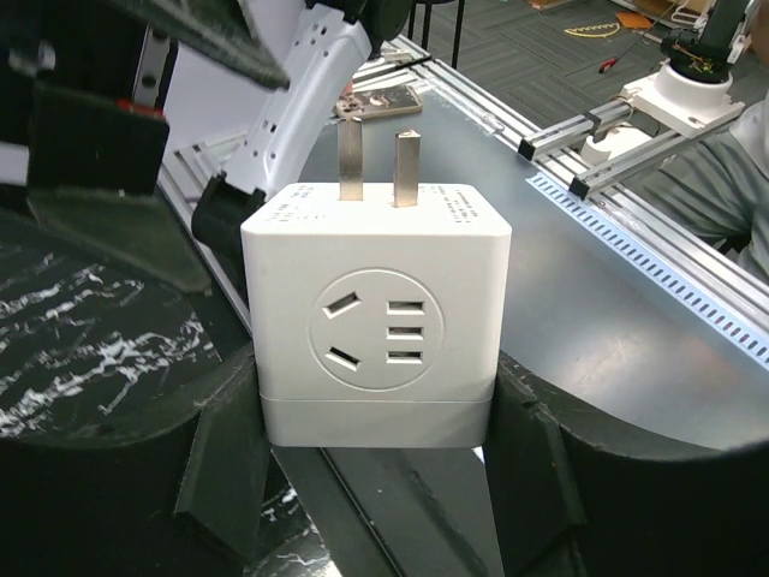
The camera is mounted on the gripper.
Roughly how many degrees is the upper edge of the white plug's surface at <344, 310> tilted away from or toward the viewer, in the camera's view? toward by 25 degrees
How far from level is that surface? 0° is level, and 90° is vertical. 60 degrees
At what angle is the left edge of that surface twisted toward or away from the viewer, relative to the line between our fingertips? 0 degrees
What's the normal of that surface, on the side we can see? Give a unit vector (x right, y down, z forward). x=-0.01, y=0.37, z=-0.93
